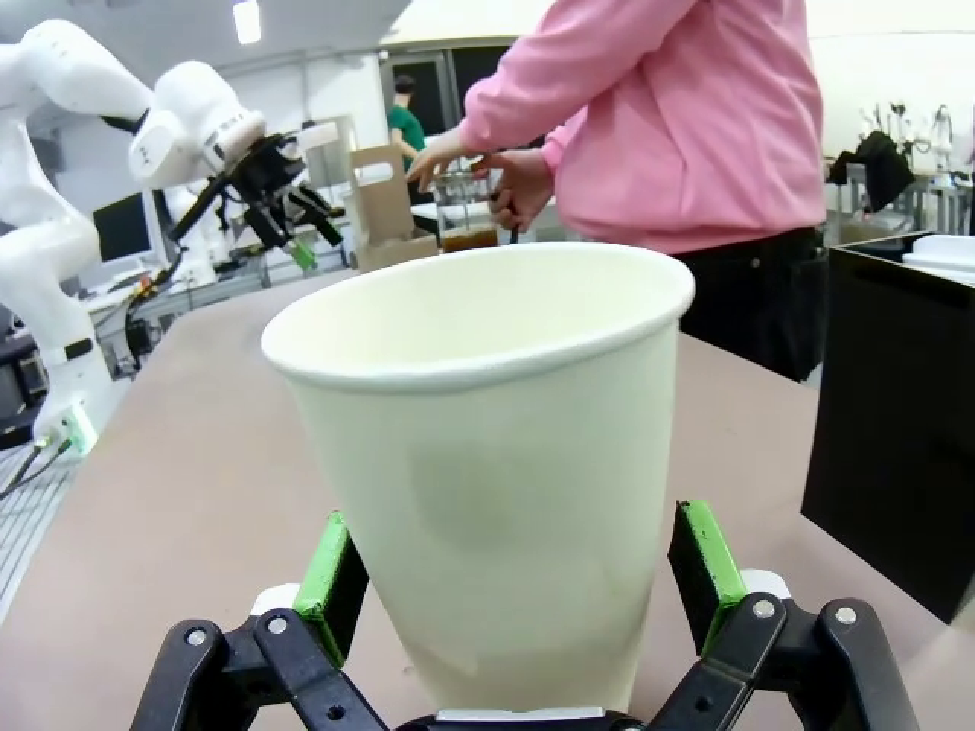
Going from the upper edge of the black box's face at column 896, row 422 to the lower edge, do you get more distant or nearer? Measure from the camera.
More distant.

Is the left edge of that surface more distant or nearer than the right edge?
More distant.

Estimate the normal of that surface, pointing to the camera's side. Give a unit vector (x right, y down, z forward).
[-0.94, 0.25, -0.23]

